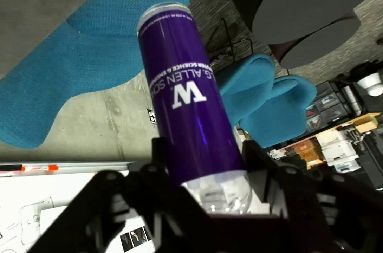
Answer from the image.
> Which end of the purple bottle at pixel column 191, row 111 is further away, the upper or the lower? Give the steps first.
Ends: lower column 224, row 218; upper column 157, row 4
Axis, upper to lower (right, down, forward): [0.28, 0.90, -0.32]
Result: upper
